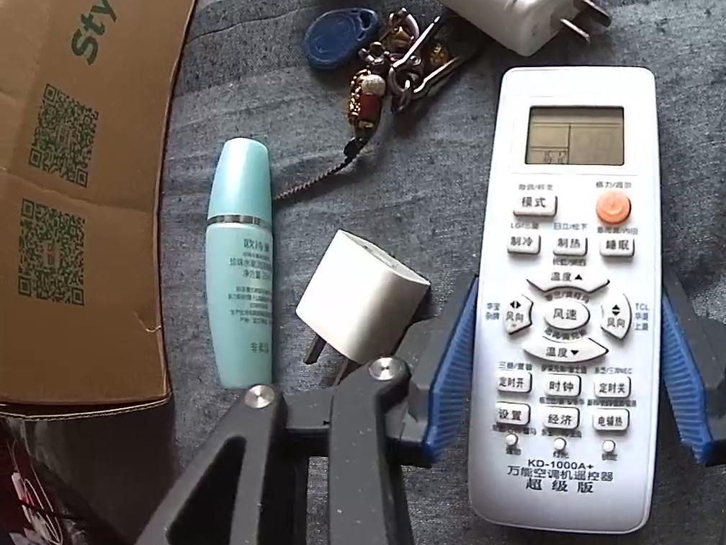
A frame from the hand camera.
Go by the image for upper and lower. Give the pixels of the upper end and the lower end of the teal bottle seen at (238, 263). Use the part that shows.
(243, 137) and (251, 389)
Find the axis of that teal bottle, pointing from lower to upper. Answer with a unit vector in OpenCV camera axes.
(-0.08, -0.99, 0.15)
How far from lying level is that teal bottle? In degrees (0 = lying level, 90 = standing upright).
1°
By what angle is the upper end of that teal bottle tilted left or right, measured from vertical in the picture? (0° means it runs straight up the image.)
Left by 2°
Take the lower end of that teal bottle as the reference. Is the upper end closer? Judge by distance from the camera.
Nope
